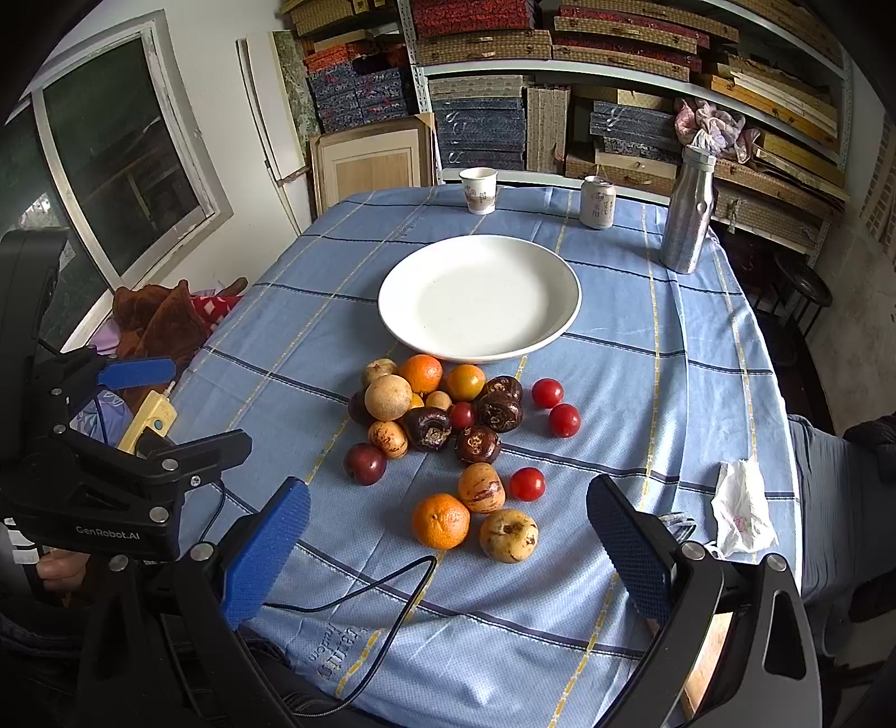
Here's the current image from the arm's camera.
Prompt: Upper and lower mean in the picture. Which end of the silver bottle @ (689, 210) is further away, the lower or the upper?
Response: lower

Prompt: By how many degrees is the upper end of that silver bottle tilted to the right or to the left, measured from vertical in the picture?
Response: right by 10 deg

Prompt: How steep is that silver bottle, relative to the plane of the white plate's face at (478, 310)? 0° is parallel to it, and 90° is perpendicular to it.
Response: 85 deg

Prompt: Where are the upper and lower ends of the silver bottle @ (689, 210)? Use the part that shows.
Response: (698, 148) and (676, 272)

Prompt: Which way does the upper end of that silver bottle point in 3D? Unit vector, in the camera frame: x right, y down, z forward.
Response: [-0.13, -0.71, -0.70]

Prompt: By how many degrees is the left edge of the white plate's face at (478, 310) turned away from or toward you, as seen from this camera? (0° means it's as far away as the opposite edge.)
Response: away by 4 deg

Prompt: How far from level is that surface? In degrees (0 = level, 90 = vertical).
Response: 1 deg

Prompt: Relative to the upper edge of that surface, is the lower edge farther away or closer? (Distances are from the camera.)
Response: closer

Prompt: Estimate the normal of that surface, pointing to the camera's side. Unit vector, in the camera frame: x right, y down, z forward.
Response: [-0.11, -0.64, -0.76]

